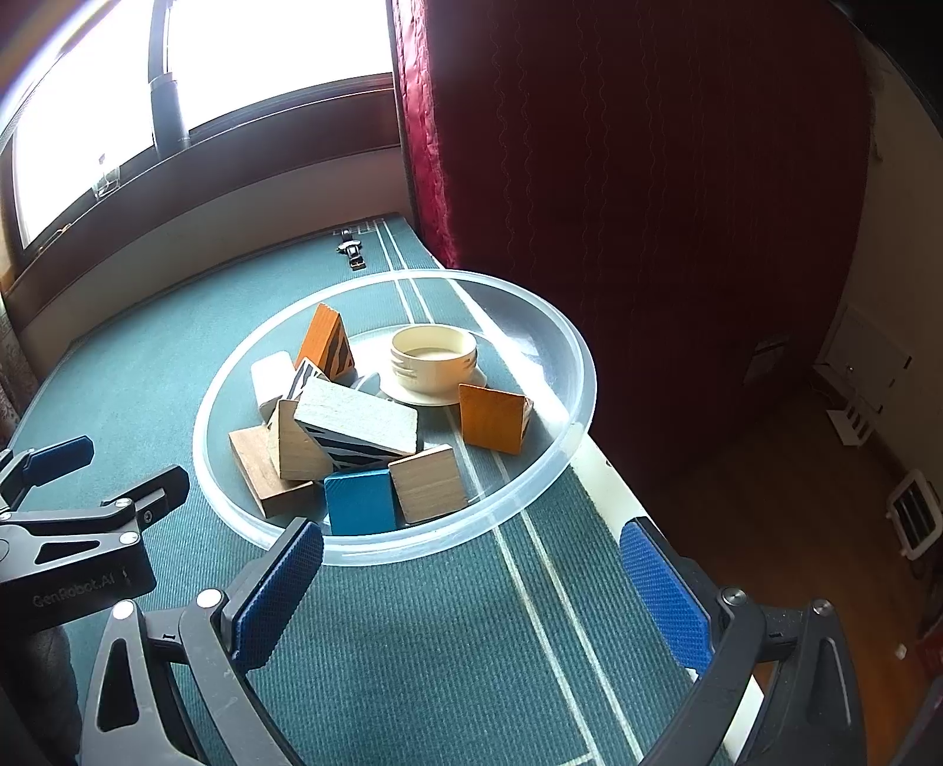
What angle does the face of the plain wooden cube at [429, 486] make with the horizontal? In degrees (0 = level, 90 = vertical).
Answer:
46°
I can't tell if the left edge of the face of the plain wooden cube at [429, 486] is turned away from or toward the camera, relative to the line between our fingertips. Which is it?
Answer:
toward
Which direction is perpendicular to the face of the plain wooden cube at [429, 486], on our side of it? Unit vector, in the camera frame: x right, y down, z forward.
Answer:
[0.19, -0.09, -0.98]
